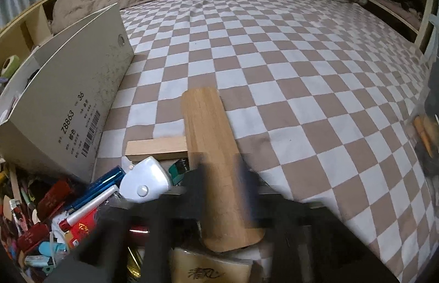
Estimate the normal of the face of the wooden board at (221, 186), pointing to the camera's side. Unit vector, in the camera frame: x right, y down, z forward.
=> [-0.03, -0.59, -0.81]
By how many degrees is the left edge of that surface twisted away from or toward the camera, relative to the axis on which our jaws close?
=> Away from the camera by 2°
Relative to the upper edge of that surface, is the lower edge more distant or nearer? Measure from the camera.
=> Nearer
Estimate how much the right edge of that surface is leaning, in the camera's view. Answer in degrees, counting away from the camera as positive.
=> -2
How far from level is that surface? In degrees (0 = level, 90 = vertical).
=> 8°
